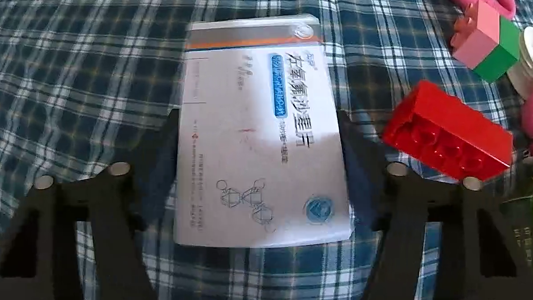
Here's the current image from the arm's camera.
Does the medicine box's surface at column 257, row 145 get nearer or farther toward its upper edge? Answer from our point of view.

farther

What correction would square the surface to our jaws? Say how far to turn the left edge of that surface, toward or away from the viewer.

turn it 2° toward the viewer

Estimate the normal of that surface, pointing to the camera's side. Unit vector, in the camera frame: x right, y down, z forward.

x=0.01, y=-0.23, z=-0.97

